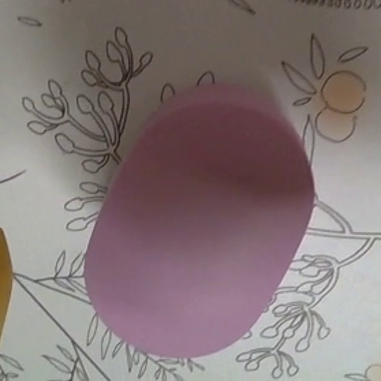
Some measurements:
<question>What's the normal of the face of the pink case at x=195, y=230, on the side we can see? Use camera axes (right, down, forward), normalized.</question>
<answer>x=-0.02, y=0.42, z=-0.91</answer>
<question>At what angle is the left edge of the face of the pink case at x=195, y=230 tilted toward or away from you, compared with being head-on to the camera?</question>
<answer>0°.</answer>
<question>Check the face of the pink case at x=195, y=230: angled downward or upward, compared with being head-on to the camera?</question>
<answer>Downward.</answer>
